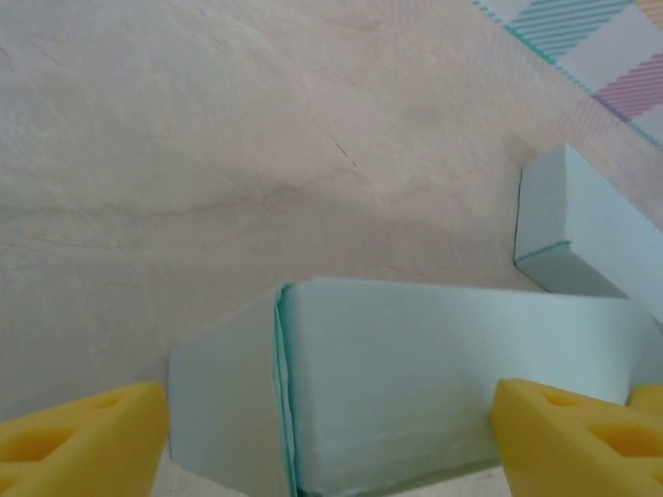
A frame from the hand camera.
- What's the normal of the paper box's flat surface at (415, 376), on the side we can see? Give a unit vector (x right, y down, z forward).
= [0.52, -0.37, -0.77]
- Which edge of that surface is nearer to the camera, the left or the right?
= left
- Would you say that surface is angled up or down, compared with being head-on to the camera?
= up
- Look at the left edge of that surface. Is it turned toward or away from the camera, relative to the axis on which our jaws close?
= toward
